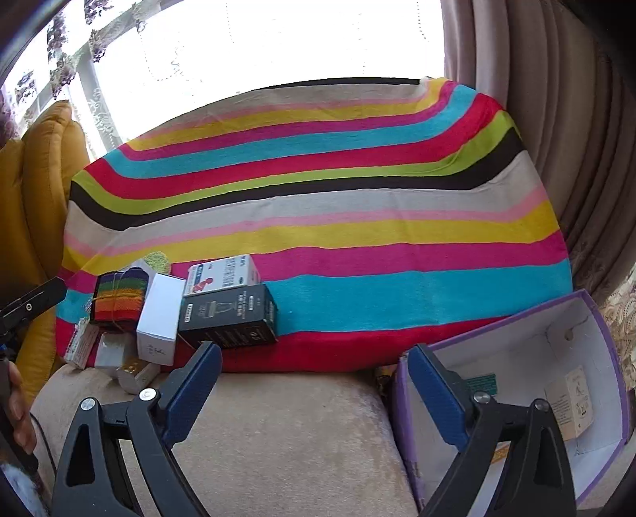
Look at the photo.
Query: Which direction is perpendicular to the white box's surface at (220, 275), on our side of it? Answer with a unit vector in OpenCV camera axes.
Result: (-0.11, -0.68, -0.72)
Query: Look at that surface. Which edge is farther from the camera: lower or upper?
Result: the upper edge
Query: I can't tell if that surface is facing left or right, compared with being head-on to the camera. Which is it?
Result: left
